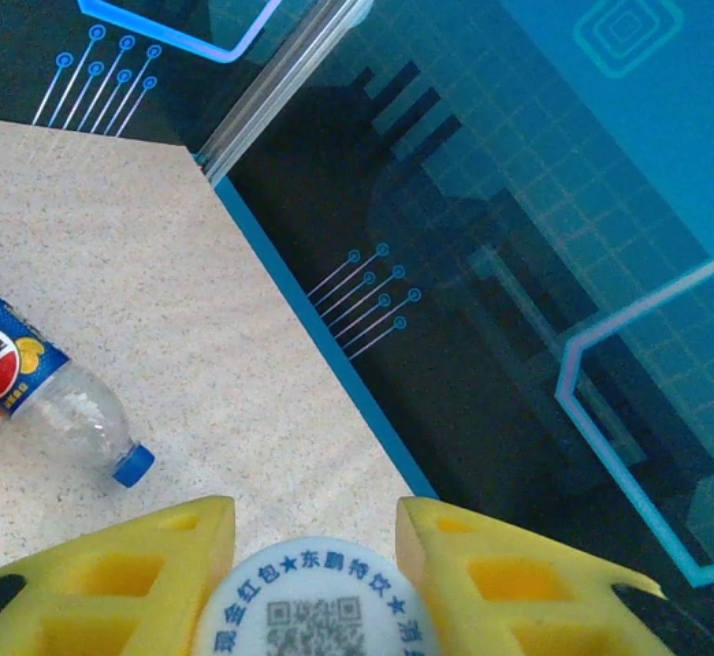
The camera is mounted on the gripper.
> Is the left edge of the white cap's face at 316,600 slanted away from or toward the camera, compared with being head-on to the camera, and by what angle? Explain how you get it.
Normal (right, down, forward): [0.07, -0.81, -0.58]
Result: Toward by 2 degrees
